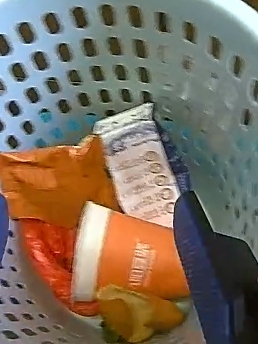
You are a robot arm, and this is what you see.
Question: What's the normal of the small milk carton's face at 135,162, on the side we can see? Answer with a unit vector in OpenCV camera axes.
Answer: x=0.03, y=0.44, z=-0.90

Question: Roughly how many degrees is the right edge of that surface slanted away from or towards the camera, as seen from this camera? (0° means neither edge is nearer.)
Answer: away from the camera by 3°

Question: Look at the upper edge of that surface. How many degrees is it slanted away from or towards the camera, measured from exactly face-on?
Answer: towards the camera by 25°

